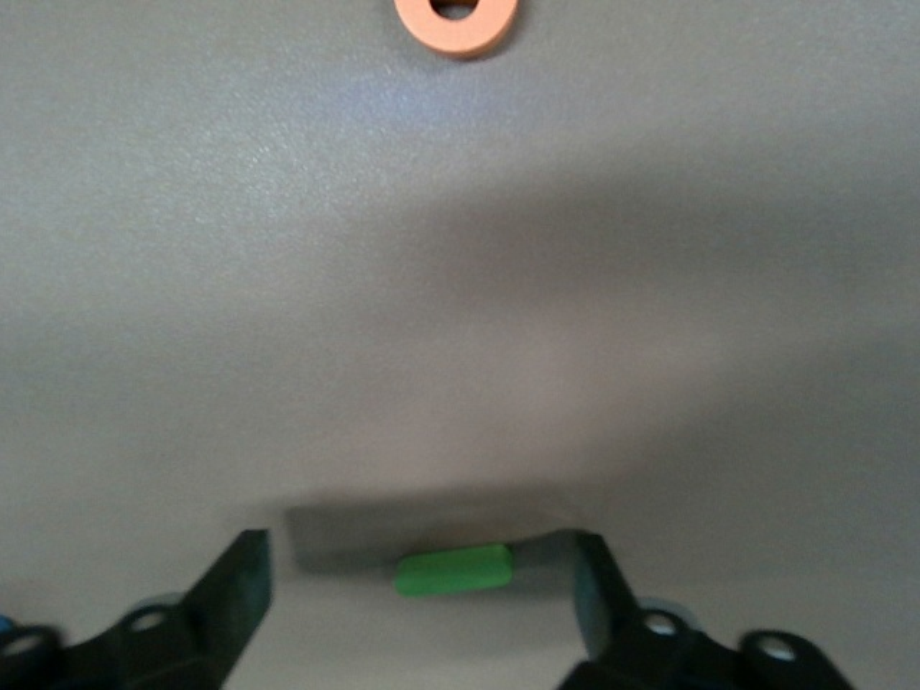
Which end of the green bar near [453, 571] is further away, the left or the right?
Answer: Left.
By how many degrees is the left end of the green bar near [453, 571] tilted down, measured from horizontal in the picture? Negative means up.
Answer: 9
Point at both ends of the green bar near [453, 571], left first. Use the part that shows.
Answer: [394, 581] and [512, 561]
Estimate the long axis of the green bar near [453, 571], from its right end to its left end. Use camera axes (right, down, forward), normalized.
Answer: [-0.98, 0.20, 0.09]
